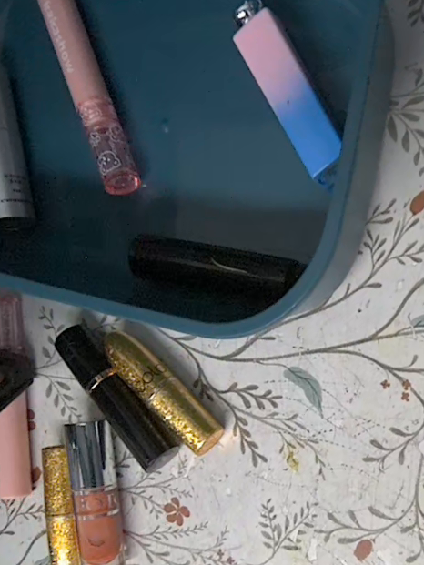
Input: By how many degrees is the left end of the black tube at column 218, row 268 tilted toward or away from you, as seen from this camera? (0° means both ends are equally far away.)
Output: away by 31°
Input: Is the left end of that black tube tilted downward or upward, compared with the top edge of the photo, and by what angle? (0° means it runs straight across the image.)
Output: up by 8°
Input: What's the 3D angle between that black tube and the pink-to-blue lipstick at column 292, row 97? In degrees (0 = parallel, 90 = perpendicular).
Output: 52°
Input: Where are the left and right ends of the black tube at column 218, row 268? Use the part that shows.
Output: column 128, row 255 and column 302, row 280
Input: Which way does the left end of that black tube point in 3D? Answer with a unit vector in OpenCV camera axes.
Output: x=-0.85, y=-0.10, z=0.51
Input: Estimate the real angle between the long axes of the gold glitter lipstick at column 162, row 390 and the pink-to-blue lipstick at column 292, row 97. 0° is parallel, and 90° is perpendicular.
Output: 18°
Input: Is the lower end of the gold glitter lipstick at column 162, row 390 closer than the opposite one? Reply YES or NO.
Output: YES
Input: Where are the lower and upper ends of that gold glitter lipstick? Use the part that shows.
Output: column 216, row 446 and column 104, row 330
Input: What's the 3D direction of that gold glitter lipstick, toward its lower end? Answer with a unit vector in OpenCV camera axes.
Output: x=0.66, y=0.63, z=-0.40
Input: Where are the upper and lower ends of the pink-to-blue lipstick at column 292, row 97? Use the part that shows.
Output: column 241, row 5 and column 337, row 180
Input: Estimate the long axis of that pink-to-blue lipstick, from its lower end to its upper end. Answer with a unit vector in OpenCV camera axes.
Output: x=-0.48, y=-0.84, z=0.24
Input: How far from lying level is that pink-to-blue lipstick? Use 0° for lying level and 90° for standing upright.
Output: 6°
